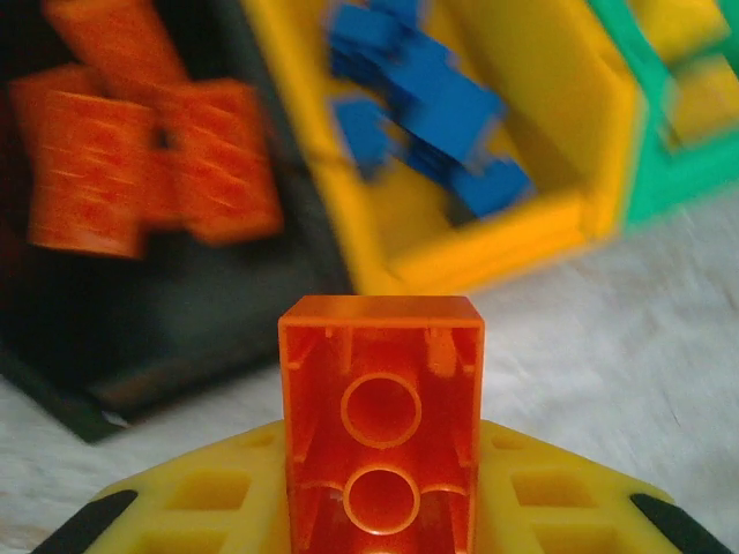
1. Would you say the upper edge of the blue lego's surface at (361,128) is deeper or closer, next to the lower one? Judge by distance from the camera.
Deeper
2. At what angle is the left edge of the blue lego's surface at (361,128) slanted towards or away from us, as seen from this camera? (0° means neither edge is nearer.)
Towards by 3°
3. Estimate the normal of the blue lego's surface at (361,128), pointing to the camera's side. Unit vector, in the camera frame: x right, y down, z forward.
(0.06, -0.21, -0.98)
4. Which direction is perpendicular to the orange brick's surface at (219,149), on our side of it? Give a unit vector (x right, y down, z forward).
(0.14, -0.20, -0.97)
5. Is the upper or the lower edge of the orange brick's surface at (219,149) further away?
Upper
